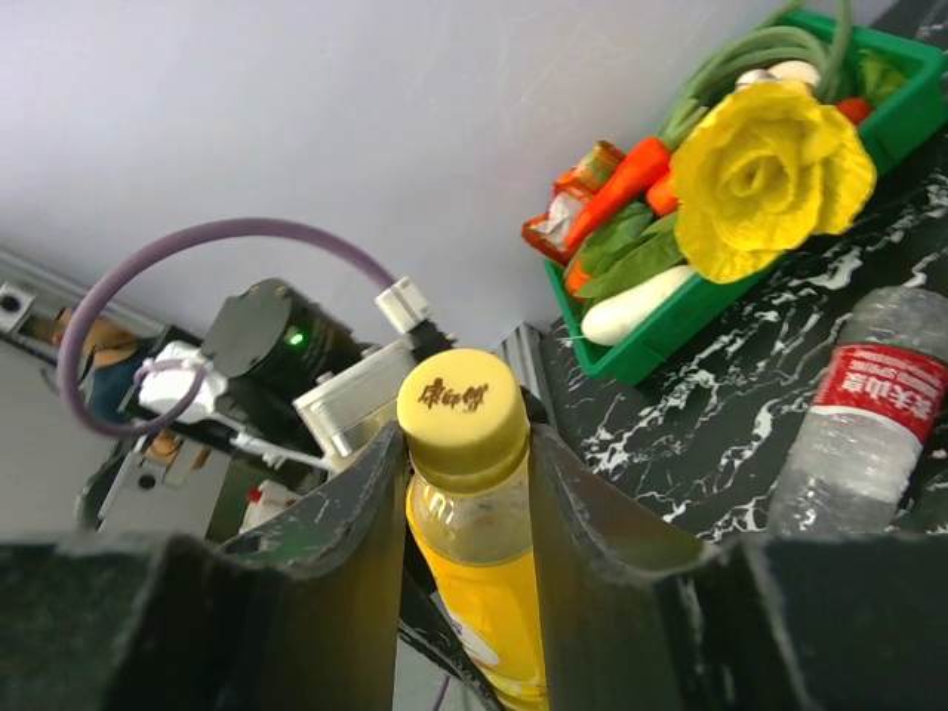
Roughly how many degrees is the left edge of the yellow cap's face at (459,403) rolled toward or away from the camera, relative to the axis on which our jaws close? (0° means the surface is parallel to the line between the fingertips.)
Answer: 10 deg away
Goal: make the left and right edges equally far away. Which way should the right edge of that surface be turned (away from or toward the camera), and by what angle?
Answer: turn it 14 deg away from the camera
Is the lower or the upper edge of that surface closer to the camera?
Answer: lower
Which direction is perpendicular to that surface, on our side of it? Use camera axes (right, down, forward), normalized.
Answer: x=-0.19, y=-0.61, z=-0.77
